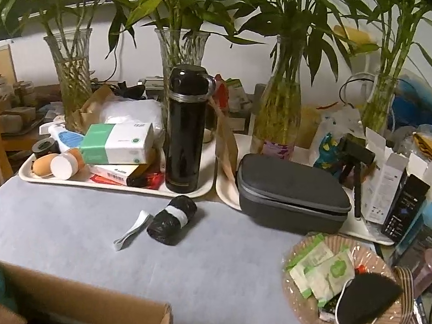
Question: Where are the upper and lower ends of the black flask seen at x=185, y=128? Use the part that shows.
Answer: x=189, y=64 and x=179, y=193

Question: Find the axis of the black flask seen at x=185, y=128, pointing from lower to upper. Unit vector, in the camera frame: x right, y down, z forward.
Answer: (0.16, -0.84, -0.52)

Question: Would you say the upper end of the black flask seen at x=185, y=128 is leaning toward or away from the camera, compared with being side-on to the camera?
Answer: Toward

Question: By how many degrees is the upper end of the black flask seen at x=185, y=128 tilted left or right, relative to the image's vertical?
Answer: 5° right

